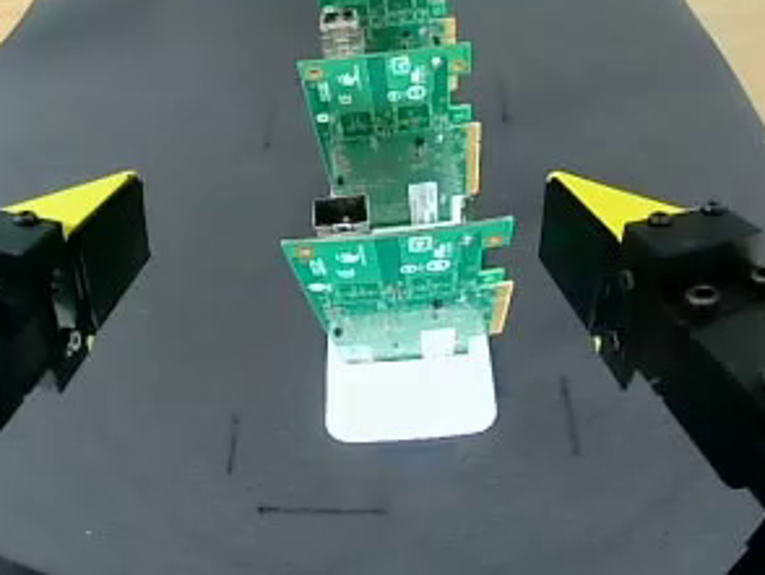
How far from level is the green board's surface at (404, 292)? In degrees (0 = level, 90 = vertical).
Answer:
89 degrees.
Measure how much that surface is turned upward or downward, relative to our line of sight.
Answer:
65 degrees down.
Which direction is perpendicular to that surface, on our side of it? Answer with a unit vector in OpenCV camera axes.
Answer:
[0.04, 0.90, -0.43]
